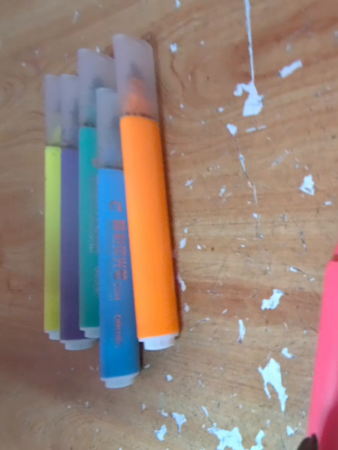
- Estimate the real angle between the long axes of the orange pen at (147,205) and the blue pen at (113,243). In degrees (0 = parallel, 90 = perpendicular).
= 6 degrees
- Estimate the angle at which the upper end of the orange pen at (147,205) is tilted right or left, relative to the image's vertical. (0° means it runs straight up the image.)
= left by 5 degrees
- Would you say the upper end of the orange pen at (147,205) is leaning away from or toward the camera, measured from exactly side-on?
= away
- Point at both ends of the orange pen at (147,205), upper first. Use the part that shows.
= (132,37) and (160,349)
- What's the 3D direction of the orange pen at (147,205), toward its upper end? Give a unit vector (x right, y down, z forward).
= x=-0.05, y=-0.97, z=0.23
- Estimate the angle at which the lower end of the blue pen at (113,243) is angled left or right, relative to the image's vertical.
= right by 3 degrees
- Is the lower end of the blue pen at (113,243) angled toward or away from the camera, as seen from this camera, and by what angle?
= toward by 6 degrees
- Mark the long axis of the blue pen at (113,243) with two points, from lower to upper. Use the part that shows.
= (119,387) and (106,88)
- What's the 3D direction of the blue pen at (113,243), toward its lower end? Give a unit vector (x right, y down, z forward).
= x=0.01, y=0.99, z=-0.14
